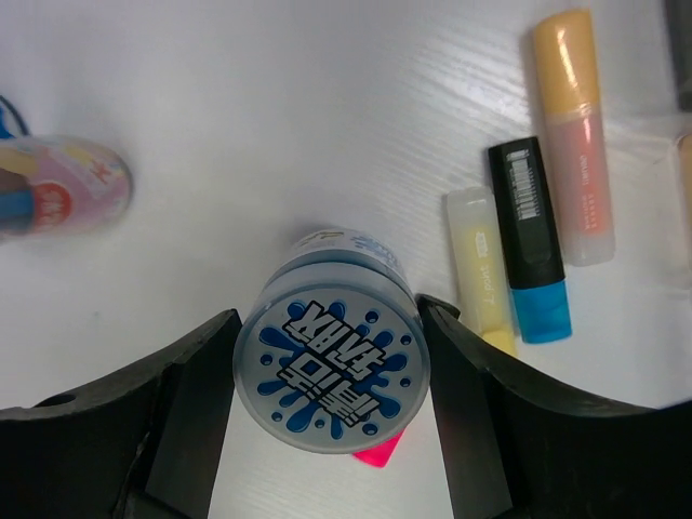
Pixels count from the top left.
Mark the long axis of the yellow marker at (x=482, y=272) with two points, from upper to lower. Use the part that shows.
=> (x=469, y=188) and (x=495, y=358)
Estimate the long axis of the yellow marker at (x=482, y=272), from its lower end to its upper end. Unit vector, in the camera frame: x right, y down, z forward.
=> x=-0.21, y=-0.96, z=-0.17
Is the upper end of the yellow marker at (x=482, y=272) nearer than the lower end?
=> yes
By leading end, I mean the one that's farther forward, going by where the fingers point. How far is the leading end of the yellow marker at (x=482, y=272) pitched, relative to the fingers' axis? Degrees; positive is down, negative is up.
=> -51
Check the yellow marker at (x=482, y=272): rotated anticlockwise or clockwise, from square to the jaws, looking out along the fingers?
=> anticlockwise
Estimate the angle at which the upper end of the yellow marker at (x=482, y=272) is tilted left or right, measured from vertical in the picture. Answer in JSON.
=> {"direction": "left", "degrees": 9}
